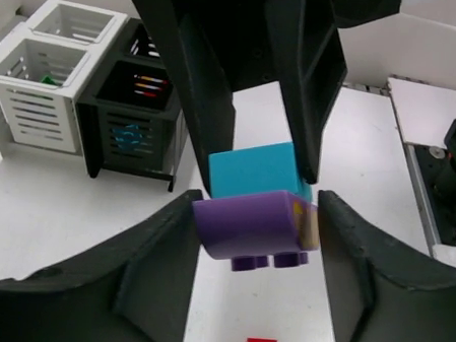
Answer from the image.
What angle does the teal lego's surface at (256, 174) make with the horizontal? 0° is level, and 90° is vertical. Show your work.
Normal (right, down, forward): (-0.33, -0.06, -0.94)
Up: (0.13, -0.63, -0.76)
Result: 44°.
